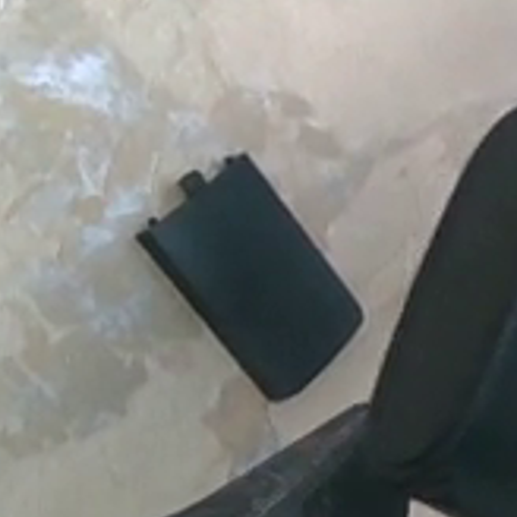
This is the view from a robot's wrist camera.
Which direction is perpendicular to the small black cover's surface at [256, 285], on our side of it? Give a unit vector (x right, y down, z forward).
(0.55, -0.21, -0.81)
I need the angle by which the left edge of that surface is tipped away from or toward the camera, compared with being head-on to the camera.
toward the camera by 34°
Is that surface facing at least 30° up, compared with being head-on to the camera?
no
